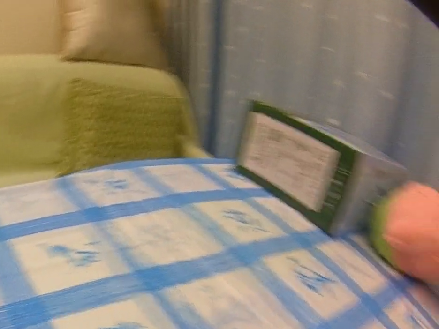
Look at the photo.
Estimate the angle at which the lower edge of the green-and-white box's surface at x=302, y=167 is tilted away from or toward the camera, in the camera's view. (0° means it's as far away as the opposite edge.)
3° toward
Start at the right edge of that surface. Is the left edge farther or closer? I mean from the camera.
farther
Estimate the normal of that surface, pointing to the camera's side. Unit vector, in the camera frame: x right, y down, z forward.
[-0.69, -0.01, -0.73]
